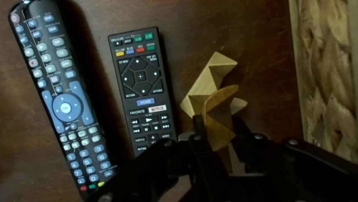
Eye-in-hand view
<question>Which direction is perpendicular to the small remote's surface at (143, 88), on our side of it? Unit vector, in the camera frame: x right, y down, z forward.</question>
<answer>(-0.06, 0.16, -0.98)</answer>
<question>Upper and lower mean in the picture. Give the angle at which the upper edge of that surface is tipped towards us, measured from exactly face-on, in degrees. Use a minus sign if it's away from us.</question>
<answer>6</answer>
